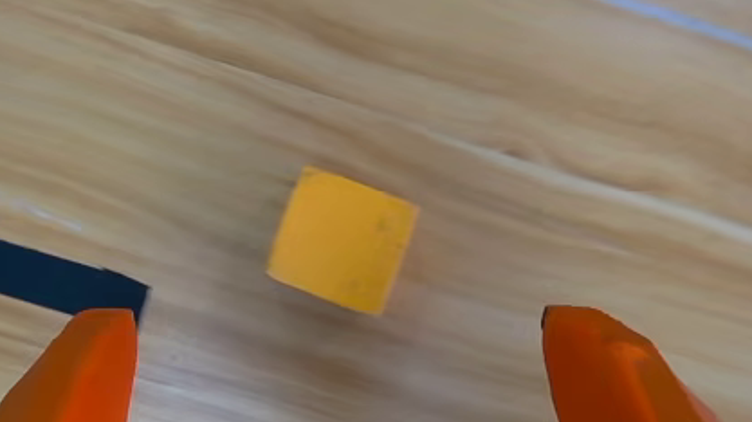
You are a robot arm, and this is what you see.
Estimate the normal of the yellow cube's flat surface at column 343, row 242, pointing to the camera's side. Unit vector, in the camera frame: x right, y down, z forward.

(0.09, -0.05, -0.99)

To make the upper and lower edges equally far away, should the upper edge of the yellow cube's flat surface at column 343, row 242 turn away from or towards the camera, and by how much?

0°.

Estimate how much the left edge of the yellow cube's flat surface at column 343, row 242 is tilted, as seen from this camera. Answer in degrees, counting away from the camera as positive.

-3

